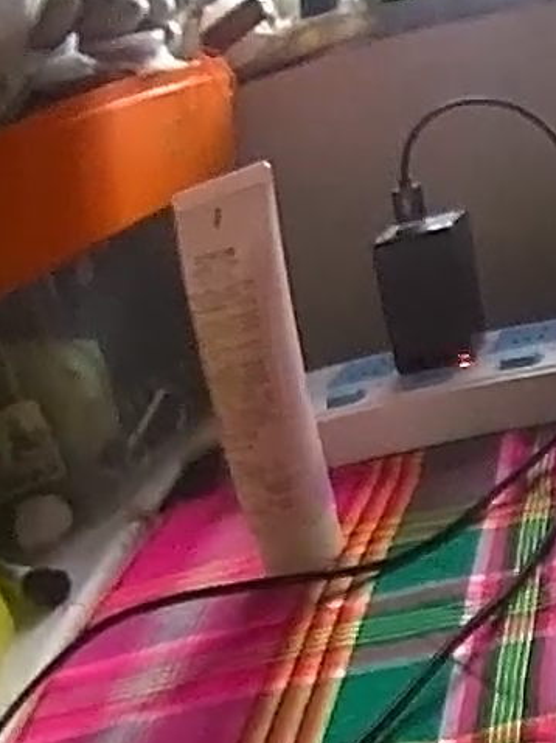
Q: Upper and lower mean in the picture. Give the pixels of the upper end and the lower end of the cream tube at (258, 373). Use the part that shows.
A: (223, 173) and (312, 572)
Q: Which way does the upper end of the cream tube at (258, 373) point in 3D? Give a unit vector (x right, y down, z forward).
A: (-0.28, -0.94, -0.18)
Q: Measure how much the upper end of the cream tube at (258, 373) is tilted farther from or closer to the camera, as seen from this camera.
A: 10° closer to the camera.
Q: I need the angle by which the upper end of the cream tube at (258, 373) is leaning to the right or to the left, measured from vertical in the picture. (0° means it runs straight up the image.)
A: 13° to the left.
